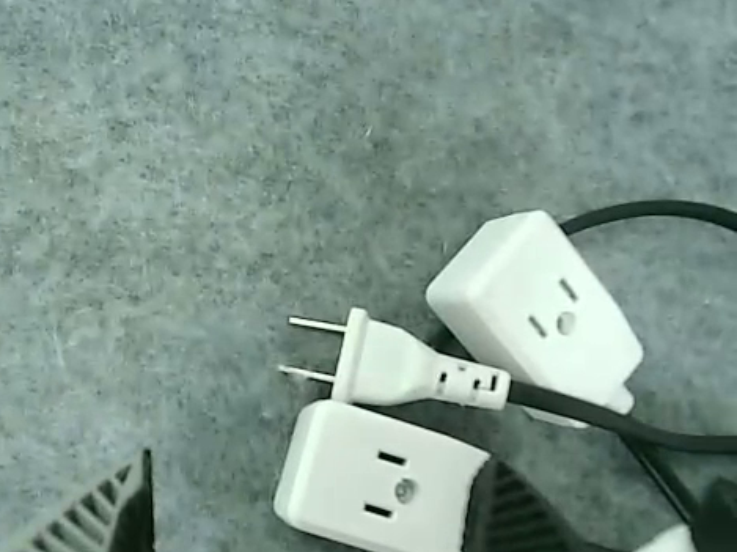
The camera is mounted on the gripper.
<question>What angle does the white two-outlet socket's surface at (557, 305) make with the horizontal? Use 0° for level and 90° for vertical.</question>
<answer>16 degrees.</answer>
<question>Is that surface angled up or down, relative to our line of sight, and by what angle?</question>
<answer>Up by 1 degree.</answer>
